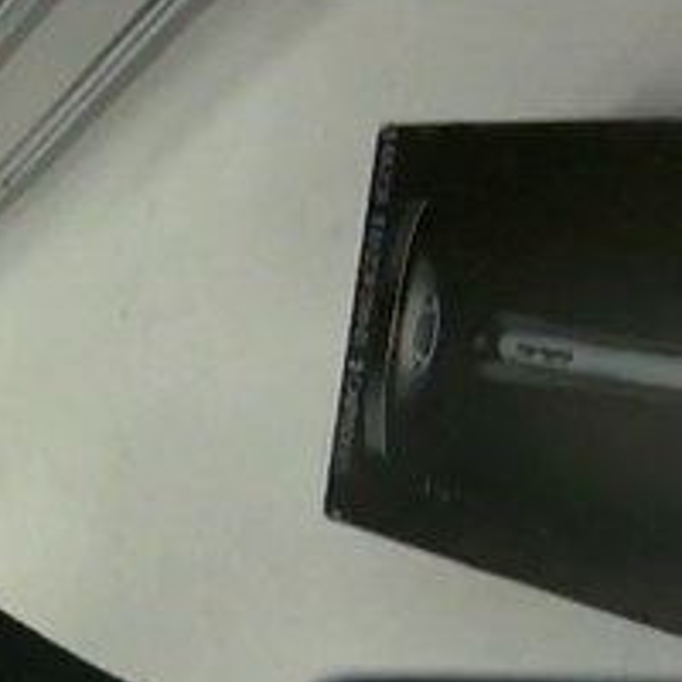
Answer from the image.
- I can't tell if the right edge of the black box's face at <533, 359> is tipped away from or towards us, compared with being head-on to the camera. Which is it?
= Towards
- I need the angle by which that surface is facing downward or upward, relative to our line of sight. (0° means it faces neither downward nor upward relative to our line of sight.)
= 4 degrees up
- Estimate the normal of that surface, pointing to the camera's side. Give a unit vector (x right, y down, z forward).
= (-0.70, -0.06, -0.71)
